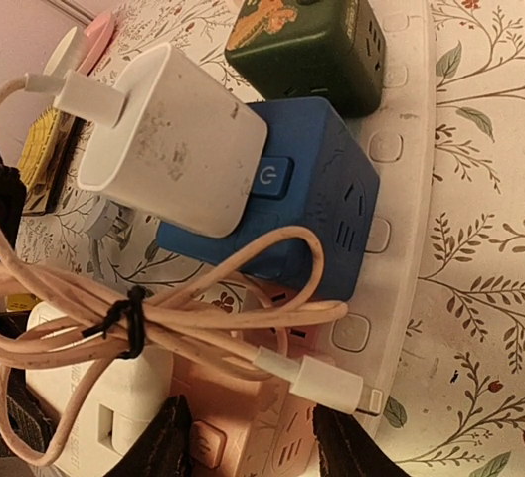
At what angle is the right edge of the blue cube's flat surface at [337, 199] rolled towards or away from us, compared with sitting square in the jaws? Away from us by 49 degrees
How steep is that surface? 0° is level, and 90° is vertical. 89 degrees
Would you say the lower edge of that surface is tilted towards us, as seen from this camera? No
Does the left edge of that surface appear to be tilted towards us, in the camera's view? Yes
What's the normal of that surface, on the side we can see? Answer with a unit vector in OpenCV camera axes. [0.78, 0.15, -0.60]
